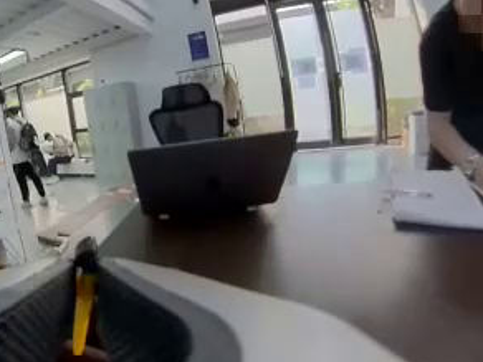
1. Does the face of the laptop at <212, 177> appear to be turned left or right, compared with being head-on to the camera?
Right
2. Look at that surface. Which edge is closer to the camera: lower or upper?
Upper
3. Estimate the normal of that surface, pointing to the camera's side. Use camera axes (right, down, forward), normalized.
[0.23, 0.79, -0.57]
